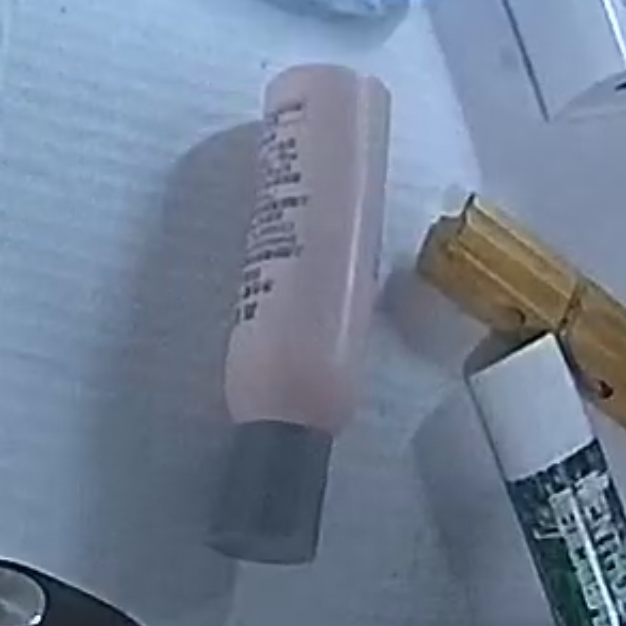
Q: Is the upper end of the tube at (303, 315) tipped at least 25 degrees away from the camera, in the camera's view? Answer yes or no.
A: no
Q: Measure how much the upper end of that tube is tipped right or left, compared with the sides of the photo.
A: 9 degrees right
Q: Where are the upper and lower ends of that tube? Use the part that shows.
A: (333, 64) and (257, 564)
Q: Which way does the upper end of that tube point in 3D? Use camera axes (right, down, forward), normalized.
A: x=0.13, y=-0.96, z=0.27
